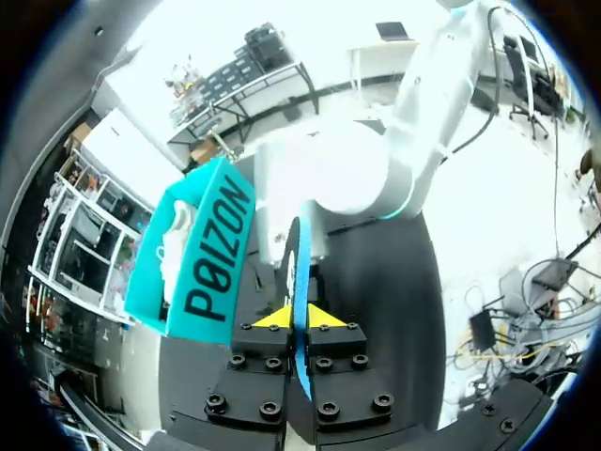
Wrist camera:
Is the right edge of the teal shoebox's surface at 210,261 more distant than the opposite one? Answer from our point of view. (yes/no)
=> yes
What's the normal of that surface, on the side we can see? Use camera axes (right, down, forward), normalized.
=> x=0.91, y=-0.15, z=-0.39
